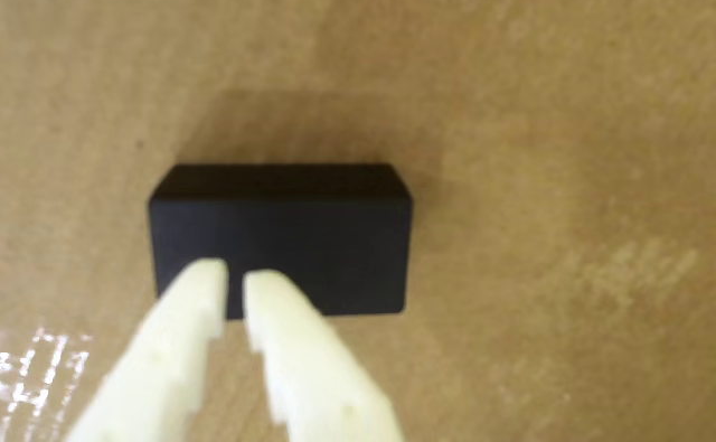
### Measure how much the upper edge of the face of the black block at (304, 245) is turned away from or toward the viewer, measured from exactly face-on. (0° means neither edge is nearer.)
Toward by 28°

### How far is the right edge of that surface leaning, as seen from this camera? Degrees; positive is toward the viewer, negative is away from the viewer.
-5

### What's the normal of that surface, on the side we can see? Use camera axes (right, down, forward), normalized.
x=0.12, y=0.44, z=-0.89

